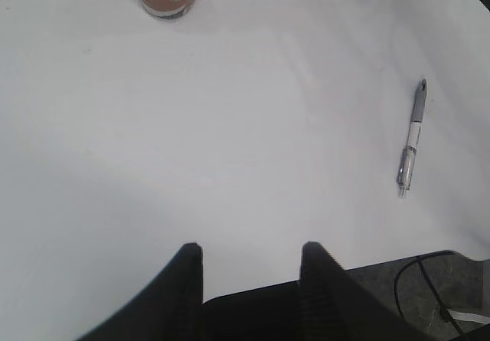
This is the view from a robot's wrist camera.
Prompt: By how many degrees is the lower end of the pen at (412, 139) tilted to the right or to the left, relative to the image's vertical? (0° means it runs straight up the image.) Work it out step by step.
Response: Ends: lower (400, 197); upper (424, 79)
Result: 11 degrees left

